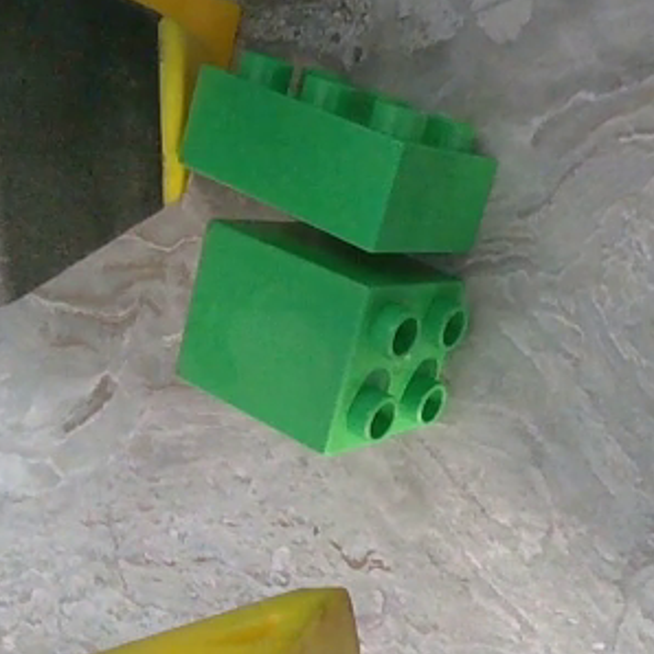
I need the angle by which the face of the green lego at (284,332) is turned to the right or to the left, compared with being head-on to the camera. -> 42 deg left.
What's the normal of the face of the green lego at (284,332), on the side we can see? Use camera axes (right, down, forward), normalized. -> (-0.63, 0.08, -0.77)
